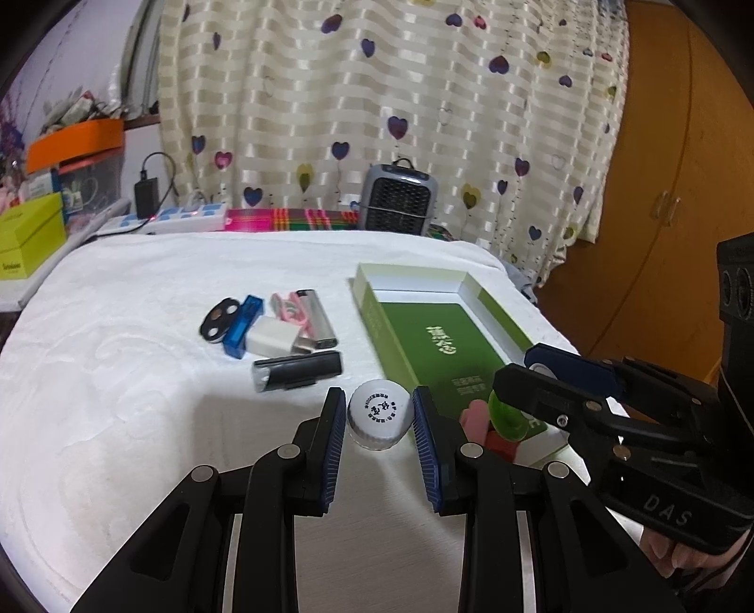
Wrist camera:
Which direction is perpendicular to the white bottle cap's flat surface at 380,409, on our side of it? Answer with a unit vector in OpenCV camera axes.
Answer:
[0.08, -0.70, -0.71]
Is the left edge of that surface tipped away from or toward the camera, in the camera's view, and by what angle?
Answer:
toward by 5°
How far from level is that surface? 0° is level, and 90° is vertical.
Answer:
11°
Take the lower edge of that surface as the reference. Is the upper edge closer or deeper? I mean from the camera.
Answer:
deeper
